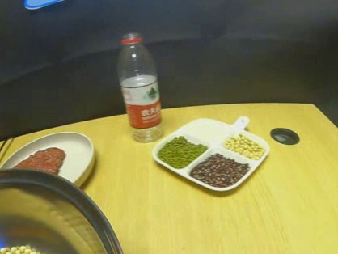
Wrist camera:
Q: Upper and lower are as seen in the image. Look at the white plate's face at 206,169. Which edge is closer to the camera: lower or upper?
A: the lower edge
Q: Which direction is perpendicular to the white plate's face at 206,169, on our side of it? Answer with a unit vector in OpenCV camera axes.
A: (-0.14, -0.84, -0.53)
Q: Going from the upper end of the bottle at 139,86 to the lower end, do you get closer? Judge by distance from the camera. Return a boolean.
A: false
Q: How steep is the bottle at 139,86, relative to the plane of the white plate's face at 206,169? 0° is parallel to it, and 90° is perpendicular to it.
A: 78°
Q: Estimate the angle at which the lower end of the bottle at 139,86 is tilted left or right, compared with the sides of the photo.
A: 10° right
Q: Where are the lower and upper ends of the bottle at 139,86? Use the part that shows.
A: 149,141 and 130,33
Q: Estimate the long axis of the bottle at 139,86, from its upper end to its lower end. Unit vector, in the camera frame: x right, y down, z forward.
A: (0.09, 0.93, 0.36)
